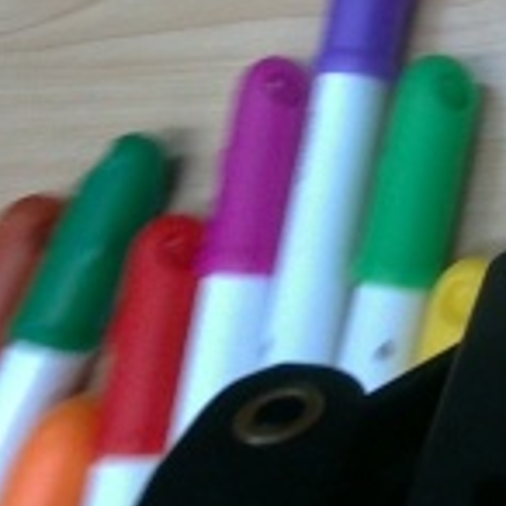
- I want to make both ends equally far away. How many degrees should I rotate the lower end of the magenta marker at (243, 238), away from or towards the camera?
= Turn it 4 degrees away from the camera
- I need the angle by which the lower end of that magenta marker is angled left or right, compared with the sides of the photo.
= 13 degrees left
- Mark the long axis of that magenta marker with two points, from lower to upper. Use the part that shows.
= (199, 435) and (284, 59)
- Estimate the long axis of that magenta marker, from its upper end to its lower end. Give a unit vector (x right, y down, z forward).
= x=-0.17, y=0.99, z=-0.05
